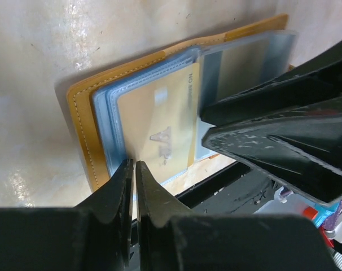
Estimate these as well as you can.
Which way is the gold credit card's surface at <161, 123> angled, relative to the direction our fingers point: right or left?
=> Right
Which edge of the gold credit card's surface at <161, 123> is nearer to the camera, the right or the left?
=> Left
